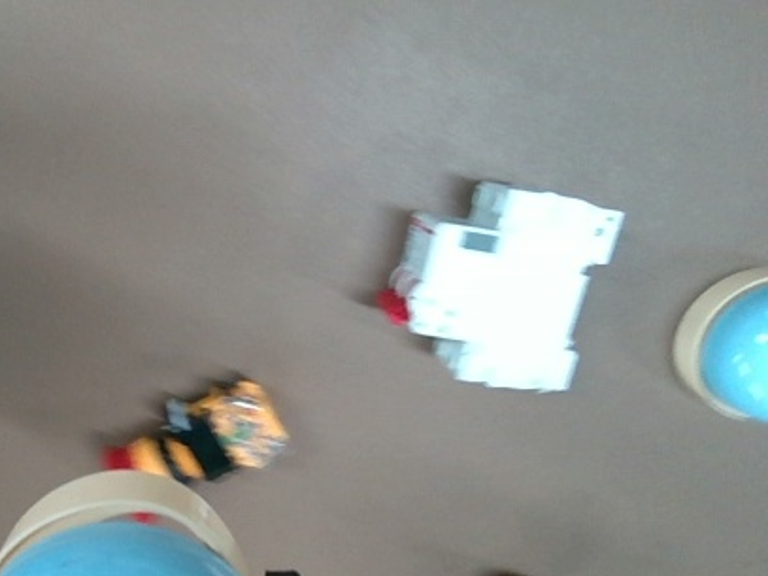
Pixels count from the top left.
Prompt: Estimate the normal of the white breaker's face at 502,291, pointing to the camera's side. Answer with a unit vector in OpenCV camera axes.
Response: x=0.21, y=0.23, z=-0.95

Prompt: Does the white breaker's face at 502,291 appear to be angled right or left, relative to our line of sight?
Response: right

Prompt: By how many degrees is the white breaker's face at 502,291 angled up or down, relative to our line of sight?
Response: down by 15 degrees

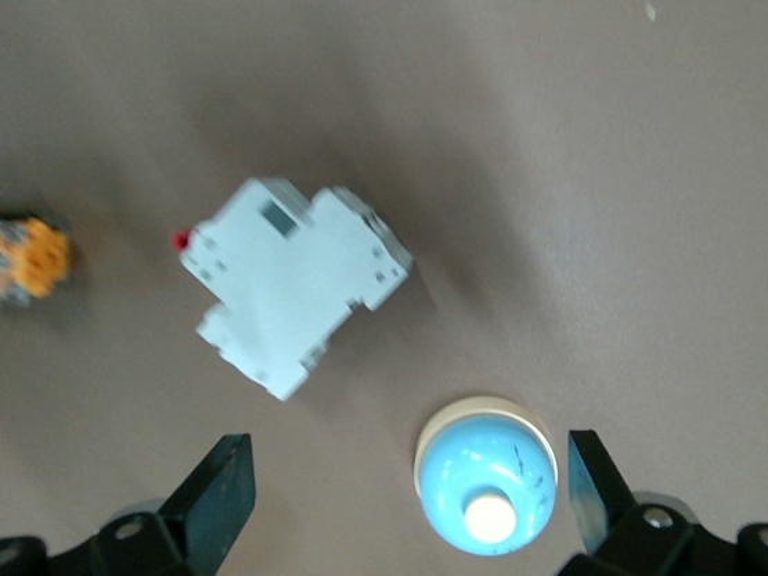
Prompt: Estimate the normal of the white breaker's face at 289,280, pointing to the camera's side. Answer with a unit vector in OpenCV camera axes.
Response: x=-0.13, y=0.21, z=-0.97

